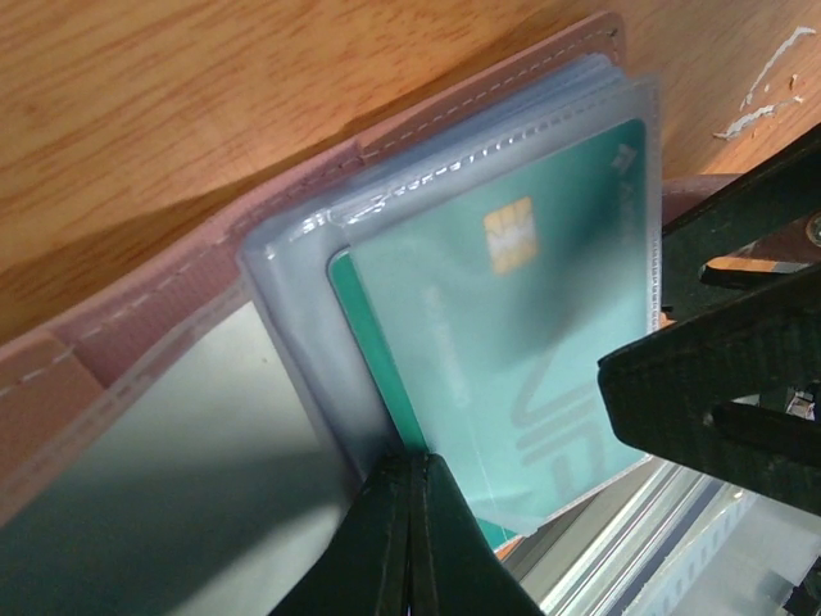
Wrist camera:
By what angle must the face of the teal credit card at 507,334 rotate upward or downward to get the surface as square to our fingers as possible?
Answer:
Turn it 2° upward.
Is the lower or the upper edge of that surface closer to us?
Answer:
The upper edge.
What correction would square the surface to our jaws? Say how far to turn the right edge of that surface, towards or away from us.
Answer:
Turn it 25° towards us.
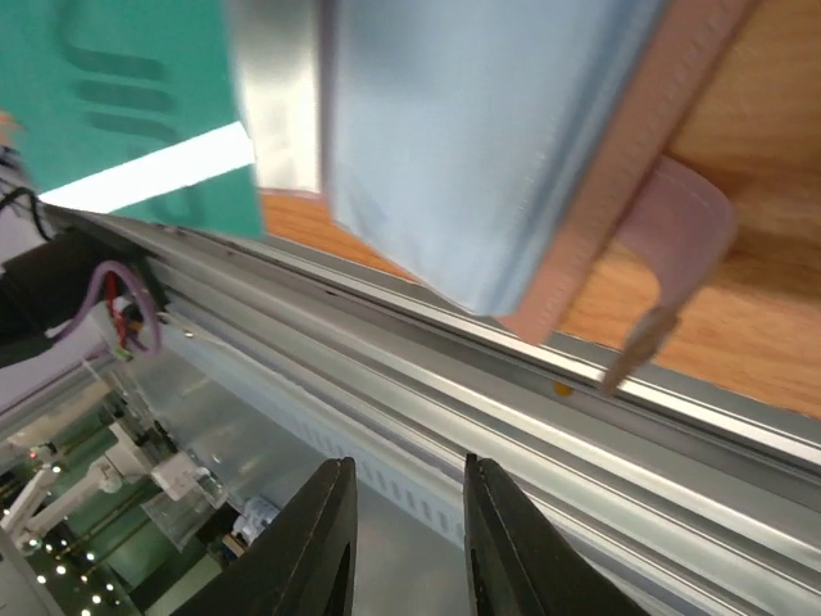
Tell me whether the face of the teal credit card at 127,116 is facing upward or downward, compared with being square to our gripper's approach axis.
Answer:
Downward.
